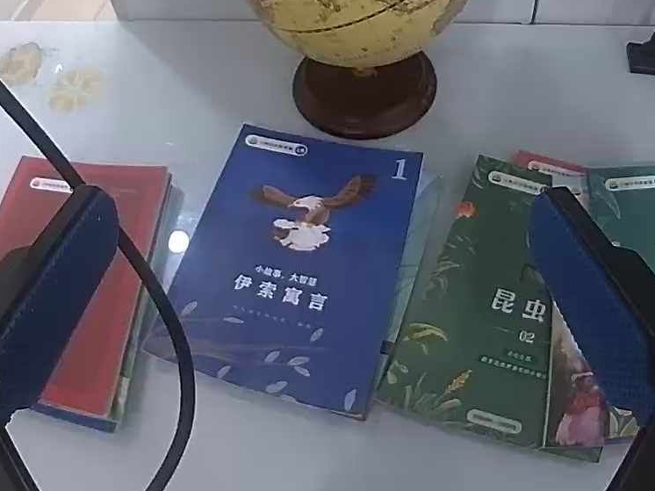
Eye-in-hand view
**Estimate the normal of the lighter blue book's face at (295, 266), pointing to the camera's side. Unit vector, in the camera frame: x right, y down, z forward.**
(-0.08, -0.44, -0.89)

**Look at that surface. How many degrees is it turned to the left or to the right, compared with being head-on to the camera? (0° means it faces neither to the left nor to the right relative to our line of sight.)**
8 degrees left

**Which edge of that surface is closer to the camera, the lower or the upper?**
lower

